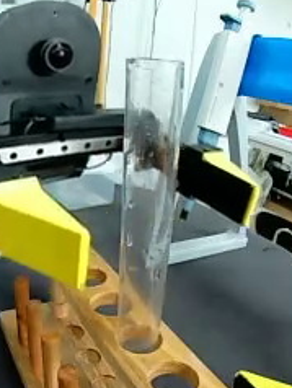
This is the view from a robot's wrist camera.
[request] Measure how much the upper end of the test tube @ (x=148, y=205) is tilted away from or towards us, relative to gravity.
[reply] Away from us by 1°.
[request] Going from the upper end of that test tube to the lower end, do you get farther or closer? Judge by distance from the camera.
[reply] Farther.
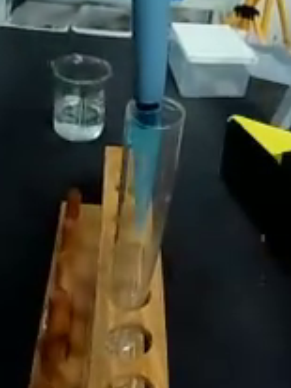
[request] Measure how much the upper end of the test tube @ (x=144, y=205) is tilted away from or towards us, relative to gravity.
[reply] Towards us by 1°.
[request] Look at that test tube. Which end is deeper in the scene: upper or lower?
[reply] The lower end.
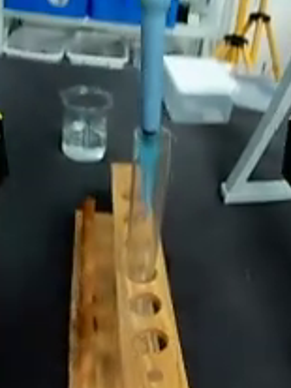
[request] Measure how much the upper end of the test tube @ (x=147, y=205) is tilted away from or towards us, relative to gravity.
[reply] 0°.
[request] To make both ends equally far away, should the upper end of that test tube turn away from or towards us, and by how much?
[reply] Turn it away from us by 45°.
